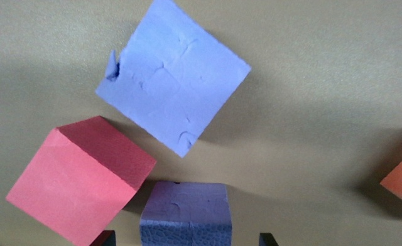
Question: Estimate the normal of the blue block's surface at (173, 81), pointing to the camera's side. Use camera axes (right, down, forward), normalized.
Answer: x=-0.04, y=0.16, z=-0.99

